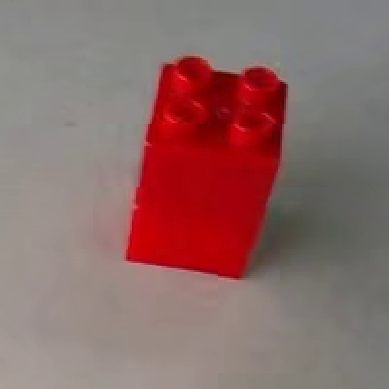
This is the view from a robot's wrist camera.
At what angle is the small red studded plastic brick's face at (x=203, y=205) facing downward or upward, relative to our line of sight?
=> down by 39°
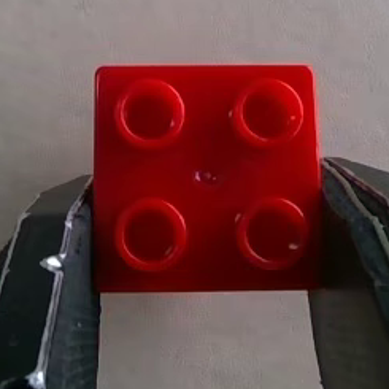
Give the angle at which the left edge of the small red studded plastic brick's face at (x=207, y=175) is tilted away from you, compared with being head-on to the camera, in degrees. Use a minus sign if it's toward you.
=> -4
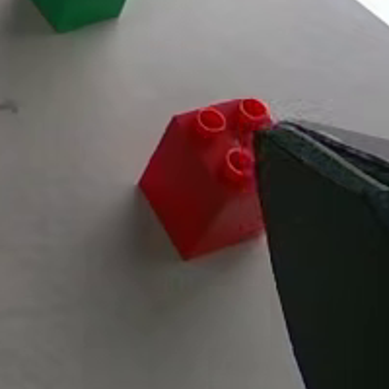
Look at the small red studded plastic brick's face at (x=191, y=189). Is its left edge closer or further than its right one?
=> further
